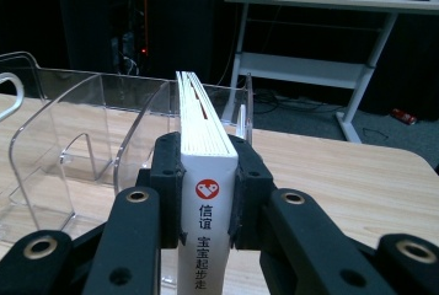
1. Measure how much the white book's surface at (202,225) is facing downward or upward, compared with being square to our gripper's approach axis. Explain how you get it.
Normal (right, down, forward): [0.16, 0.35, -0.92]
Fingers: [-0.15, -0.31, 0.94]
Result: downward by 2 degrees
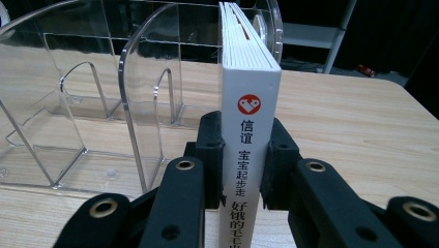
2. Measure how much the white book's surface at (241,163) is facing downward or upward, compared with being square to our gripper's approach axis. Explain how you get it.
Normal (right, down, forward): [0.00, 0.47, -0.88]
Fingers: [-0.01, -0.31, 0.95]
Result: downward by 10 degrees
